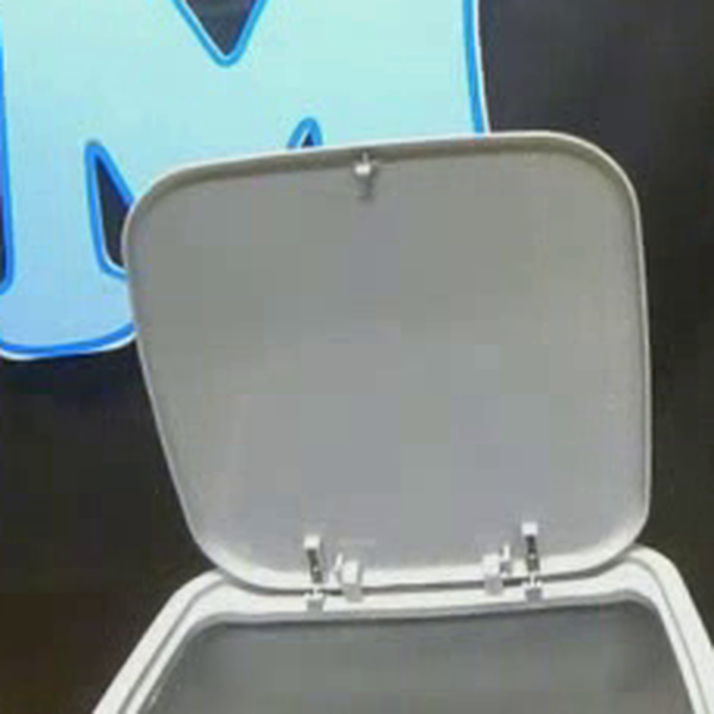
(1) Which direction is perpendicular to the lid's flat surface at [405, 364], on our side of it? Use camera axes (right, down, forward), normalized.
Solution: (-0.13, 0.36, -0.92)
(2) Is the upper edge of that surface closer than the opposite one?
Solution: yes
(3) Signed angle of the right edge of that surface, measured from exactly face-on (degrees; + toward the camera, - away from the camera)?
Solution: 5
